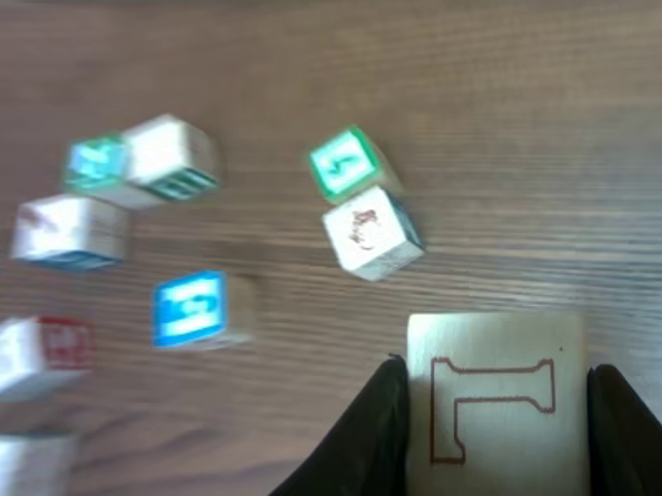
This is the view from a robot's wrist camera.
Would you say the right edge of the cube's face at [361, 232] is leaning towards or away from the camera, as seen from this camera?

Towards

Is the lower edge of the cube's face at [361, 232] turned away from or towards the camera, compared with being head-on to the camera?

Towards

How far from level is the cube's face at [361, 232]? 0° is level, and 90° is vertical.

2°

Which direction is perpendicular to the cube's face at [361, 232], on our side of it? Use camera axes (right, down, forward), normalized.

(-0.46, -0.20, -0.86)

